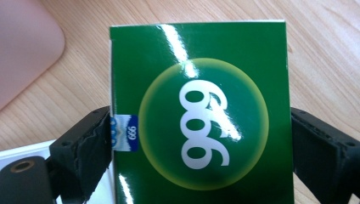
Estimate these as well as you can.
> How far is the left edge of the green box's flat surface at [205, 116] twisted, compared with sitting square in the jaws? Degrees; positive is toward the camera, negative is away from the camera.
-1
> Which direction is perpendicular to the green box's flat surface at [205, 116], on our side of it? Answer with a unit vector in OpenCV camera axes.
[-0.01, 0.00, -1.00]
